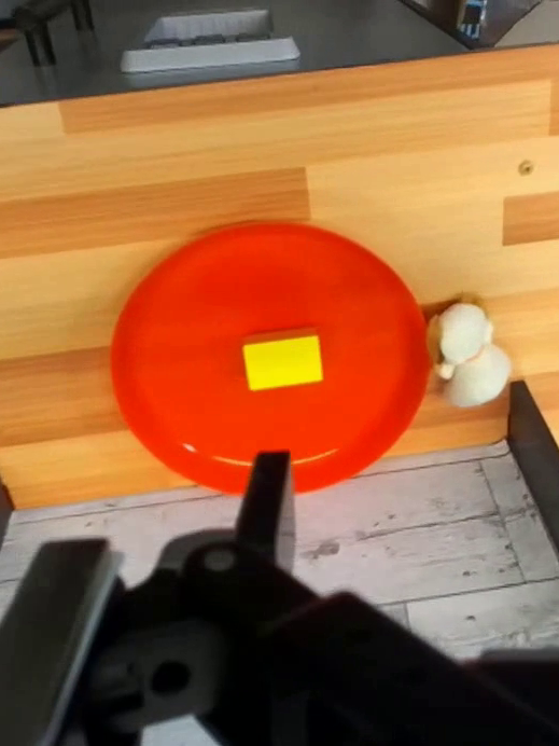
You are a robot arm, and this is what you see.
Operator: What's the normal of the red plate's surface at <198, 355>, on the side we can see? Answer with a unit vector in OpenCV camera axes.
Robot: [0.02, 0.45, -0.89]
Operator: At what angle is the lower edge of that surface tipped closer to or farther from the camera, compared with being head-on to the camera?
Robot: 26° farther
